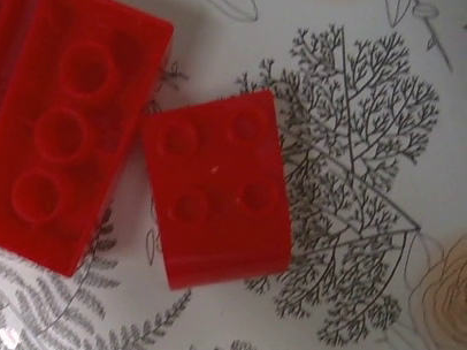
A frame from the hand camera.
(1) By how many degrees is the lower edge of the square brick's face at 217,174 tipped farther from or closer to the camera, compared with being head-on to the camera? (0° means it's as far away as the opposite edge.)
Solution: Farther from the camera by 2 deg
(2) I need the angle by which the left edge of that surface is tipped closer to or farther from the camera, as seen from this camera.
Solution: Closer to the camera by 9 deg
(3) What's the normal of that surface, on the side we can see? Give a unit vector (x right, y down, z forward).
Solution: [0.19, 0.04, -0.98]
